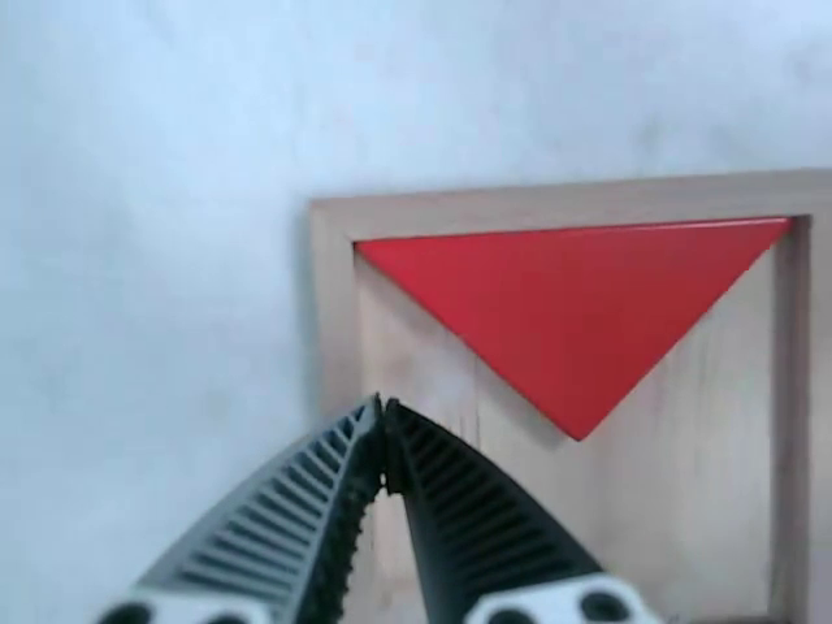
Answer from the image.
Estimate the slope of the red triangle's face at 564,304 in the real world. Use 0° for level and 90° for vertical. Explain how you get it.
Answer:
Normal (right, down, forward): [-0.02, 0.12, -0.99]
Up: [-0.01, 0.12, -0.99]
Result: 1 deg
